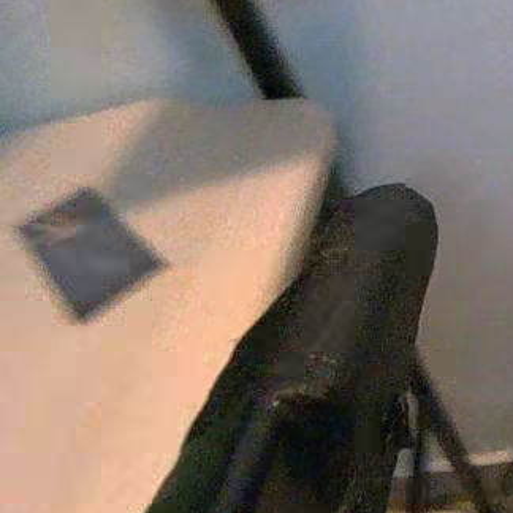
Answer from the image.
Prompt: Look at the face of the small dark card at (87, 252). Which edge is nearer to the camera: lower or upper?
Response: Lower

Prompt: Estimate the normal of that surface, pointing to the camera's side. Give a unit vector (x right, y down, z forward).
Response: [-0.38, -0.70, -0.60]

